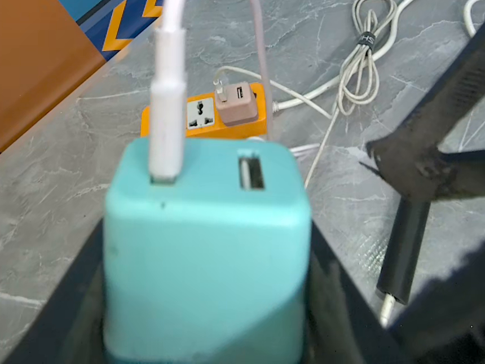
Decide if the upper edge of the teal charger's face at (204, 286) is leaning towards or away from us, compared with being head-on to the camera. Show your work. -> Normal (right, down, forward): x=0.09, y=0.43, z=-0.90
Result: Towards us
